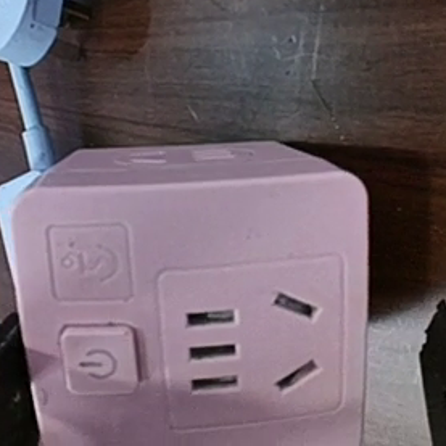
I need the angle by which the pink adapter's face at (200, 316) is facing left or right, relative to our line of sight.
right by 4°

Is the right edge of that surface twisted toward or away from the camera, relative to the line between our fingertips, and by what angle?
away by 7°

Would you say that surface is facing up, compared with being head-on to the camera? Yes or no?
no

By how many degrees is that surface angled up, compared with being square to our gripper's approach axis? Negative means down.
32

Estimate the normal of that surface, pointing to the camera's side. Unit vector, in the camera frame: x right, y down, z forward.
x=0.11, y=0.15, z=-0.98

